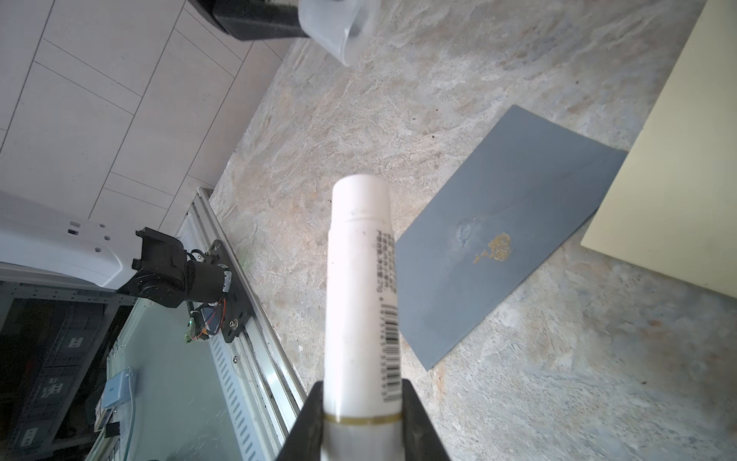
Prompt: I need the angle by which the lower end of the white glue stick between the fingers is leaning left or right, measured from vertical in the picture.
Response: right by 1°

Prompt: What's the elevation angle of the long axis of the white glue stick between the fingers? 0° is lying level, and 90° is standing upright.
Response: 2°

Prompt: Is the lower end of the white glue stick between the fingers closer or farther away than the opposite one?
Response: closer

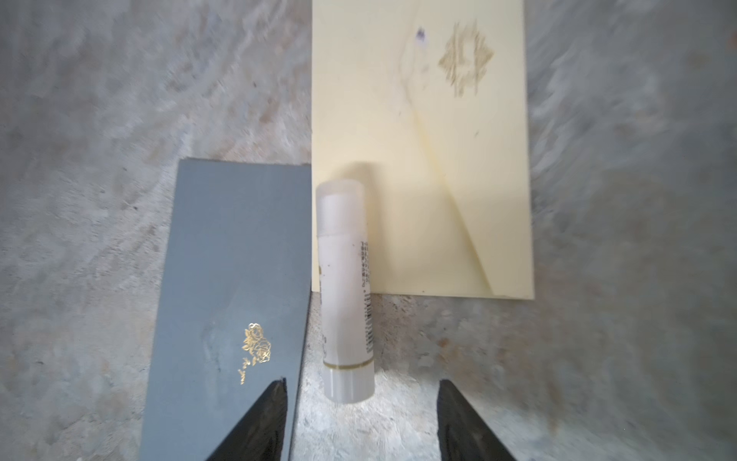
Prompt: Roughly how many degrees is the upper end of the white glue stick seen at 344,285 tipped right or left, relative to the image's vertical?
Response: left by 3°

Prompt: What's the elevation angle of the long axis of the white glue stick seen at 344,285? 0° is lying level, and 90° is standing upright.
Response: 4°

